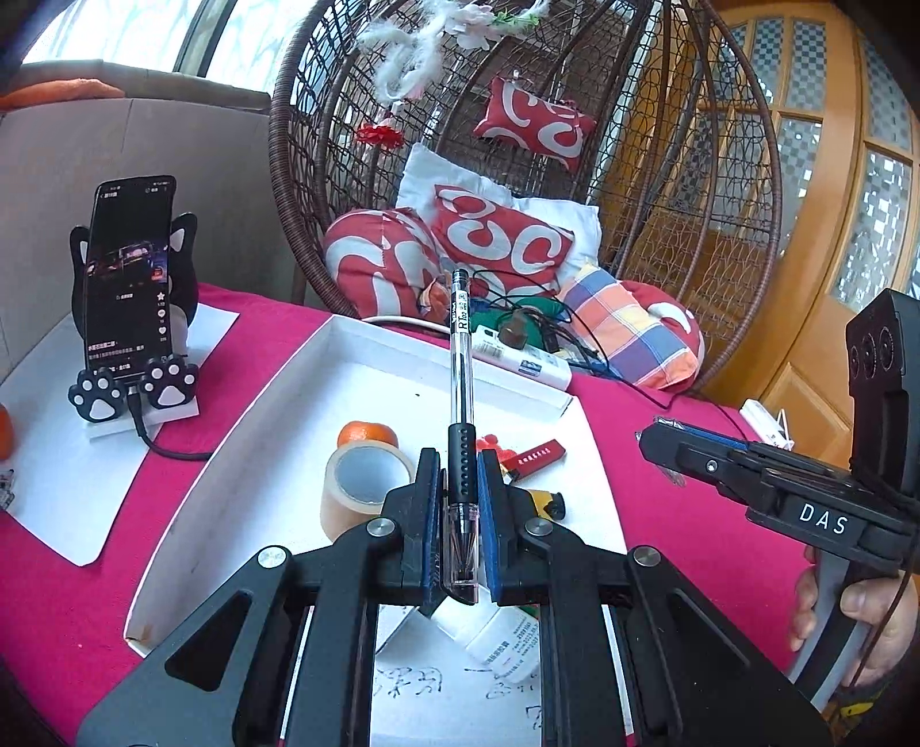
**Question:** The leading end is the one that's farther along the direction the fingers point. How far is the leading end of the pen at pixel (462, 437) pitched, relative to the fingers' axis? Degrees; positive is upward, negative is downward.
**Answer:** 38

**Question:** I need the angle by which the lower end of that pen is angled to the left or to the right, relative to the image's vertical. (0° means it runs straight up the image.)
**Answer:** 0 degrees

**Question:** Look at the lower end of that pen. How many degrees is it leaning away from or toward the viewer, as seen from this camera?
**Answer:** 34 degrees toward the viewer

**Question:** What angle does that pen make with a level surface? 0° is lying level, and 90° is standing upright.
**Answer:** 19 degrees

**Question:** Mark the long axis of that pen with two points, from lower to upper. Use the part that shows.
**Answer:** (462, 604) and (460, 269)

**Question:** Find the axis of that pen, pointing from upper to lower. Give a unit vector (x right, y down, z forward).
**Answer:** [0.00, 0.80, -0.60]

